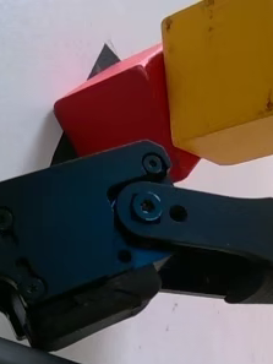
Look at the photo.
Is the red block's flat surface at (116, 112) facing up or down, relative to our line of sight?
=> down
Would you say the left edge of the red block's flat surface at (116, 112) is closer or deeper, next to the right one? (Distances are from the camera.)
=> deeper
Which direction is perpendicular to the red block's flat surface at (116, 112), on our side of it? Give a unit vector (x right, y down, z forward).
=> x=-0.46, y=0.41, z=-0.79
